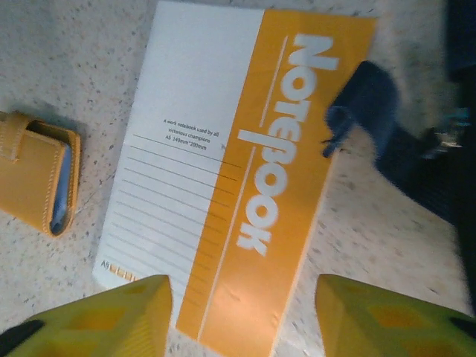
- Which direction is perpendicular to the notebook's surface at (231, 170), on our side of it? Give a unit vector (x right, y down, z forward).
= (-0.38, -0.03, -0.93)
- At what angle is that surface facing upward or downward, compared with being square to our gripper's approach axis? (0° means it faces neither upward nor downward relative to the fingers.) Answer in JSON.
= {"direction": "up", "degrees": 28}
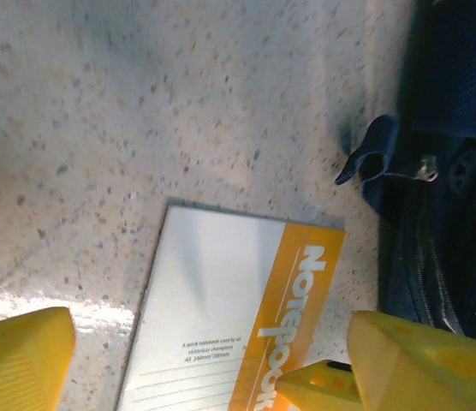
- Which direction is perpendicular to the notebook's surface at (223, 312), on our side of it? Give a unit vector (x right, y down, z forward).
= (0.59, 0.24, -0.77)
